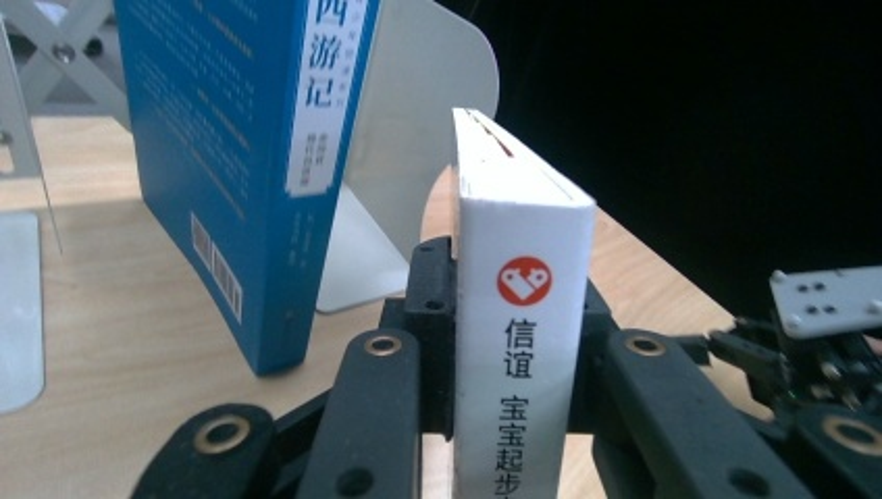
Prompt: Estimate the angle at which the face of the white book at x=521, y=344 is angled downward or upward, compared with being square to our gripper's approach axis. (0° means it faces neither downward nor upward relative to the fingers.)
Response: 1° down

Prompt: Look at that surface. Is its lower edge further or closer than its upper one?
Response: Further

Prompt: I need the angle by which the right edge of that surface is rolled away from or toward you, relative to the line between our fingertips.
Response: 2° toward

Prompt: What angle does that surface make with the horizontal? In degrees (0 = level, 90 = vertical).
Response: 71°

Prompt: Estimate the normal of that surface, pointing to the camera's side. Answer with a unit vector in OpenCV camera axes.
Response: [-0.05, 0.32, -0.95]

